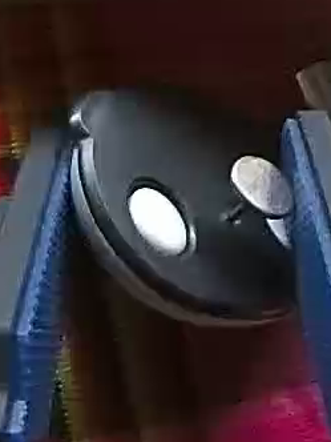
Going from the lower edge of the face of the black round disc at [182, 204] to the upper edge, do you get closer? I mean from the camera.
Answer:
no
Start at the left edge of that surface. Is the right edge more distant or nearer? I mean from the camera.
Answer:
more distant
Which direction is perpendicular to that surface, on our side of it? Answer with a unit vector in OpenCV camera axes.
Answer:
x=0.41, y=-0.43, z=-0.80
